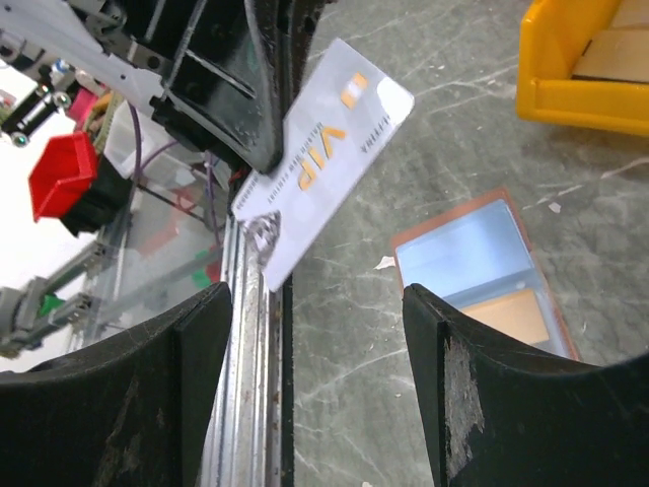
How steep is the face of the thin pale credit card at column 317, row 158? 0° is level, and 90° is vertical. 13 degrees
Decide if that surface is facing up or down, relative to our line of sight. up
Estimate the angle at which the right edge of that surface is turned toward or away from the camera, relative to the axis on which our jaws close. toward the camera by 43 degrees
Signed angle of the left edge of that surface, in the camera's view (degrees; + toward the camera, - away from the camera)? -48
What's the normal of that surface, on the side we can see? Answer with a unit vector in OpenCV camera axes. x=-0.69, y=-0.16, z=-0.70
